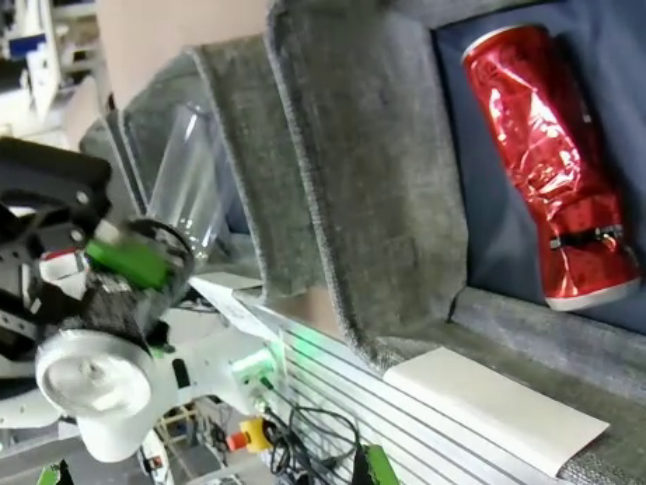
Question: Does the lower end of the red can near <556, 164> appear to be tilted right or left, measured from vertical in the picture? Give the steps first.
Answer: Ends: lower <597, 304>; upper <495, 30>
Result: right

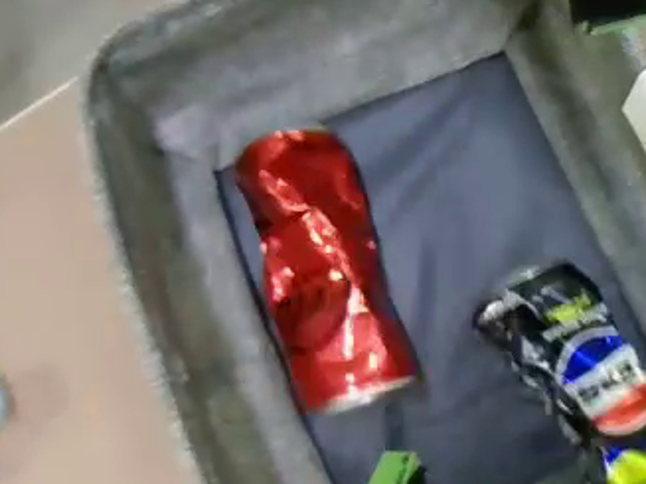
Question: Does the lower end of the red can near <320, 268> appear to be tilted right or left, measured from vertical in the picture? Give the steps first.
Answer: Ends: lower <361, 406>; upper <285, 129>
Result: right

